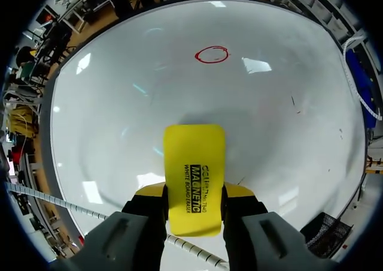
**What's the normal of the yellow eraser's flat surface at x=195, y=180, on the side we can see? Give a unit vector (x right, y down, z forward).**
x=-0.03, y=-0.06, z=-1.00

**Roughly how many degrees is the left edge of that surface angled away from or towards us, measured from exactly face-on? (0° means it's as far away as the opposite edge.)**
0°

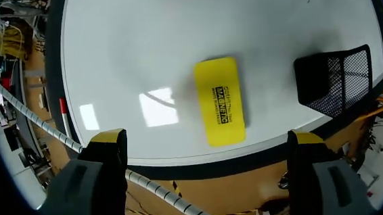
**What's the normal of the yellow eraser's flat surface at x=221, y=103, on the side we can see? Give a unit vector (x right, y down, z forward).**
x=-0.18, y=0.28, z=-0.94

